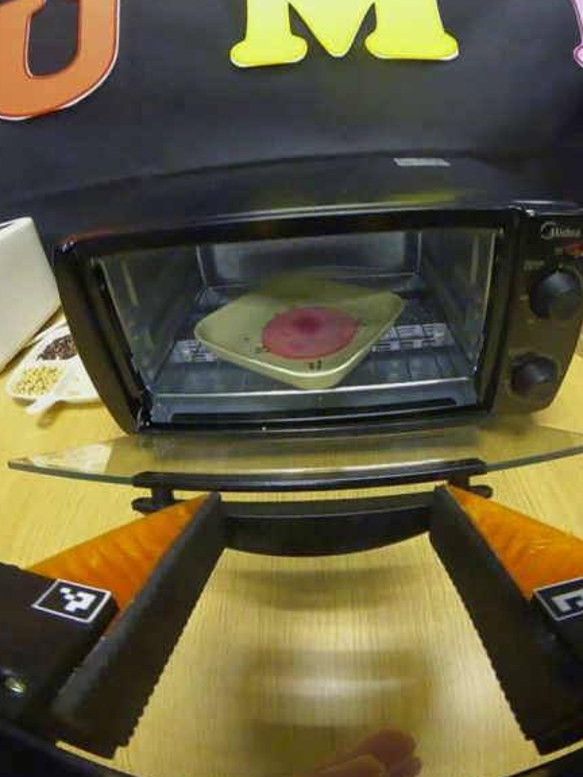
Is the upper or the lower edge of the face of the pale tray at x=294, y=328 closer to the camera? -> the lower edge
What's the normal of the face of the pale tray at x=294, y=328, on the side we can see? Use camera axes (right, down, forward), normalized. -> [-0.08, -0.73, -0.68]
